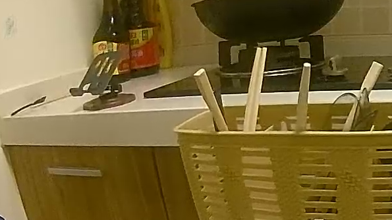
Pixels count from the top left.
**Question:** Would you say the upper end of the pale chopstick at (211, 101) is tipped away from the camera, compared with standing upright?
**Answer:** No.

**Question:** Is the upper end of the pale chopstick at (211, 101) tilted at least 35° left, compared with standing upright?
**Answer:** No.

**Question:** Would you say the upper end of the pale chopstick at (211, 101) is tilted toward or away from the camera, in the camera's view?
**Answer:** Toward.

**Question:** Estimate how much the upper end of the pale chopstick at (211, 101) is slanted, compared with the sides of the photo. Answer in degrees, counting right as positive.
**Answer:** -23

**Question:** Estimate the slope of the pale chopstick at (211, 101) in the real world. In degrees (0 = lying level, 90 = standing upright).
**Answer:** 60°.

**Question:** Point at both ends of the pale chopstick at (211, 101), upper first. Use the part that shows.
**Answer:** (198, 69) and (224, 132)

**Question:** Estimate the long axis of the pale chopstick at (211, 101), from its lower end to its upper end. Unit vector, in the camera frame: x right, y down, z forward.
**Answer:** (-0.36, -0.71, -0.60)

